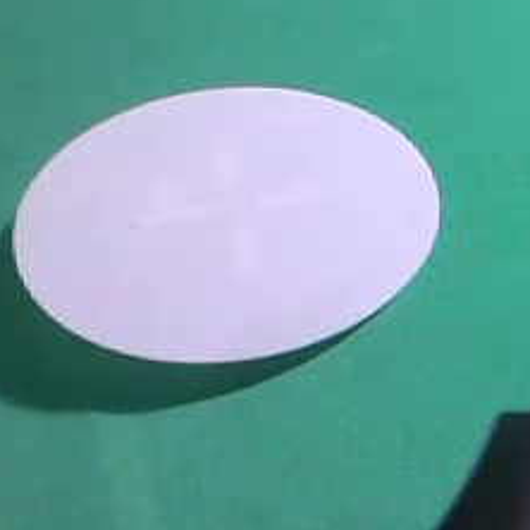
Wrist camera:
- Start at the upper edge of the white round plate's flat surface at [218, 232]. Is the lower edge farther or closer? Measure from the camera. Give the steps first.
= Normal (right, down, forward): (-0.12, -0.71, -0.69)
Result: Closer.
